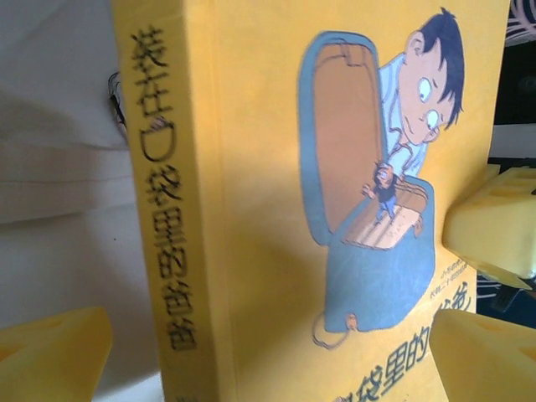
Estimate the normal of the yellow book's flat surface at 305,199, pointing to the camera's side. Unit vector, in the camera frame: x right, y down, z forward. (0.61, 0.12, -0.78)
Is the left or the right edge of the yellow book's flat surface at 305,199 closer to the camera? Left.
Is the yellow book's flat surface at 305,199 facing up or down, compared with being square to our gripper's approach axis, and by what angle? 17° up.
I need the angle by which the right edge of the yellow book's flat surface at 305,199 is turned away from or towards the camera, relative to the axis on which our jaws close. 38° away.
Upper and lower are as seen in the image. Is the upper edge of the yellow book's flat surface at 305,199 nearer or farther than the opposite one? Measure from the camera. Nearer.
